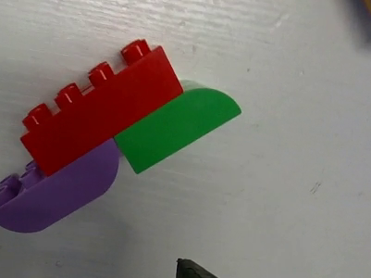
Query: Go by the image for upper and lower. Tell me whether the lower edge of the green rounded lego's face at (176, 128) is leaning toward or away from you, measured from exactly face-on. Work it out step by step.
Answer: Normal (right, down, forward): (0.24, 0.23, -0.94)
Result: Away.
